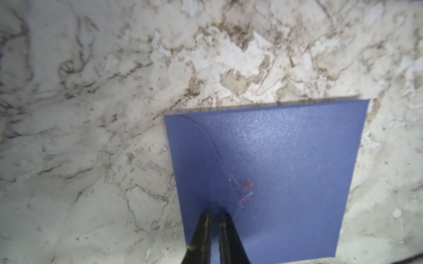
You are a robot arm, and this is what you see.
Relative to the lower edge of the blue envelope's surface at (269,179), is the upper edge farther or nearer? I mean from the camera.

Nearer

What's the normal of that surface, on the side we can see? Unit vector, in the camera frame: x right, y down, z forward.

x=0.05, y=0.24, z=-0.97

